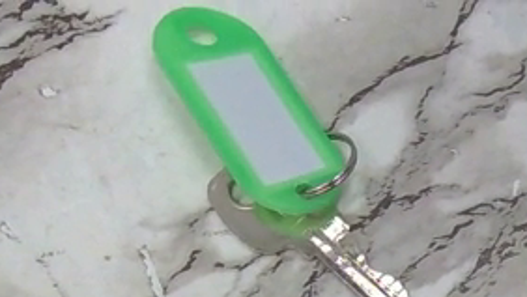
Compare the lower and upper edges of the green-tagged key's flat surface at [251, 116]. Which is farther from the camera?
upper
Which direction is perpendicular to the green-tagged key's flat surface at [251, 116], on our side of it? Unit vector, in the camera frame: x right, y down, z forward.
(0.06, -0.61, -0.79)
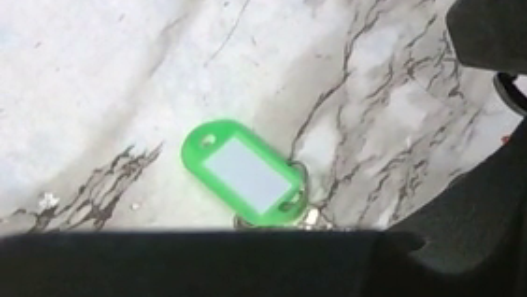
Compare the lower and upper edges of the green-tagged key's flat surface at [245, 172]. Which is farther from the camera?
upper
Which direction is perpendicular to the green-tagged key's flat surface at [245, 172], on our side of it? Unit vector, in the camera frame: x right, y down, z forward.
(-0.23, -0.40, -0.89)
